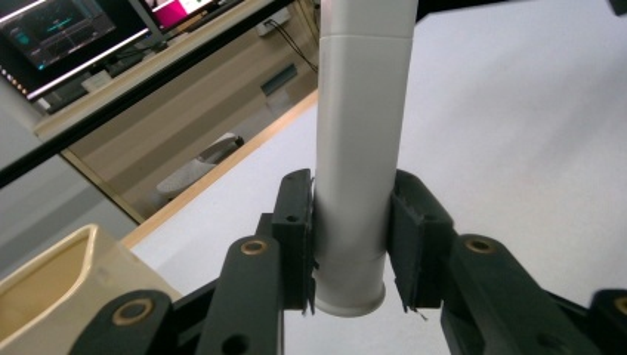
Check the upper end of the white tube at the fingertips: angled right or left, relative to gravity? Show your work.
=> Ends: upper <365, 0>; lower <345, 316>
Axis, lower to upper (right, down, forward): (0.03, -0.96, -0.27)
Up: (-0.43, -0.73, -0.53)
Result: Right
